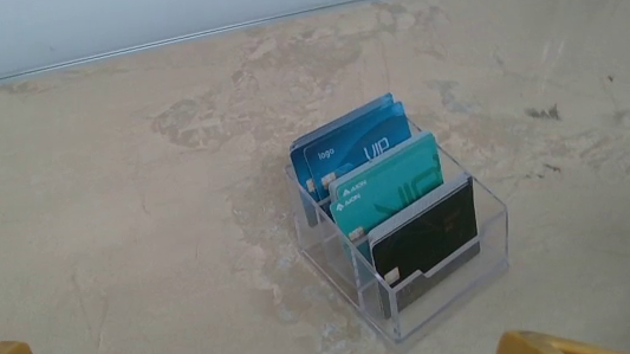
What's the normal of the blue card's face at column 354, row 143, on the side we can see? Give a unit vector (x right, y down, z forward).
[0.53, 0.05, -0.84]
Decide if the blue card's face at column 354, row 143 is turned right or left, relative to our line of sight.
Right.
